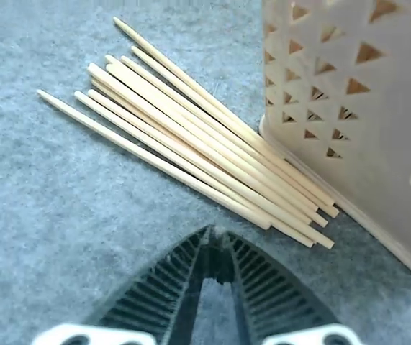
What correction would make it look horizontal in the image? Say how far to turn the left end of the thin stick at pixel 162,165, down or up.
Turn it down by 30°.
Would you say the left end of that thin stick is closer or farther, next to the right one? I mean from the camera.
Farther.
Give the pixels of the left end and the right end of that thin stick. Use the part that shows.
36,92 and 268,226
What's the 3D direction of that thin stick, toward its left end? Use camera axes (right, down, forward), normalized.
x=-0.80, y=-0.45, z=0.40
